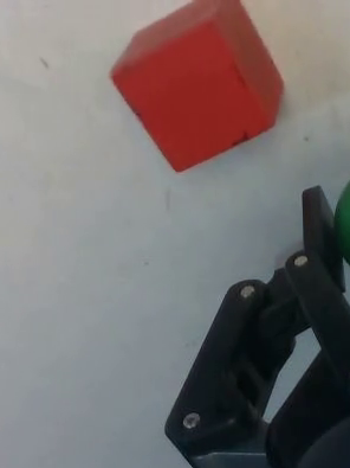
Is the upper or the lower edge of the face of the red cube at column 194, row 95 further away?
The lower edge
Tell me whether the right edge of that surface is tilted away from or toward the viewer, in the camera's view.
Toward the viewer
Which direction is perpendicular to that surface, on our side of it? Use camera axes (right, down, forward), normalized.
x=-0.18, y=0.58, z=-0.79
